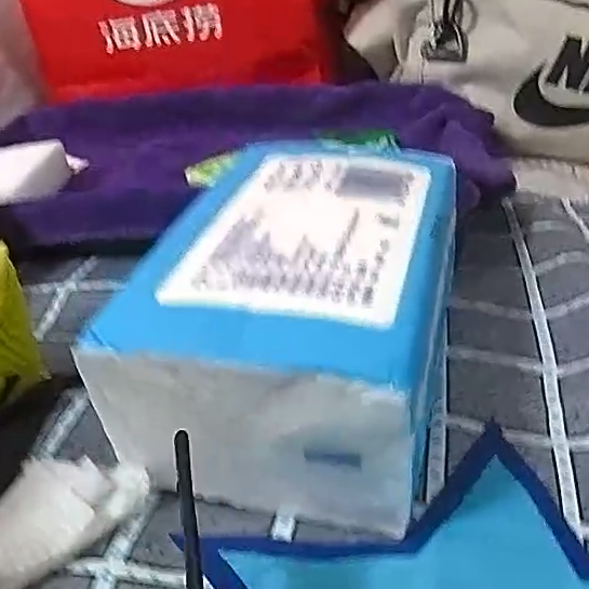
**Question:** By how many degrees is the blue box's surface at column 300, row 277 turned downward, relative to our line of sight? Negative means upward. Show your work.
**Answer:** Normal (right, down, forward): [-0.06, -0.84, -0.54]
Result: -59

